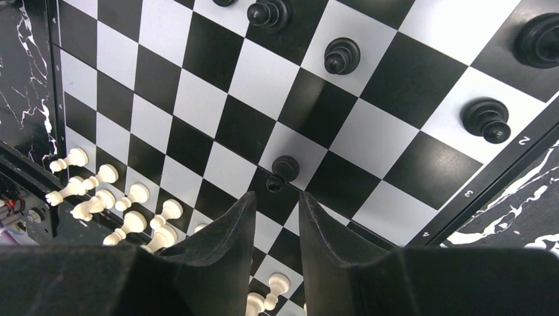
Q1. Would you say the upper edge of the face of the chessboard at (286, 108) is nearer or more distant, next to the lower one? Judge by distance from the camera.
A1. Nearer.

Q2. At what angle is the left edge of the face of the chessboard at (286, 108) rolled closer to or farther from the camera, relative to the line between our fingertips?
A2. Farther from the camera by 21°.

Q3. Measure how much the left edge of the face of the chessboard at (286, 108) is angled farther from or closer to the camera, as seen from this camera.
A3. Farther from the camera by 21°.

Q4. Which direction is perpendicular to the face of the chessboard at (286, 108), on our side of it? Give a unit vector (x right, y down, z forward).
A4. (-0.36, 0.42, -0.83)

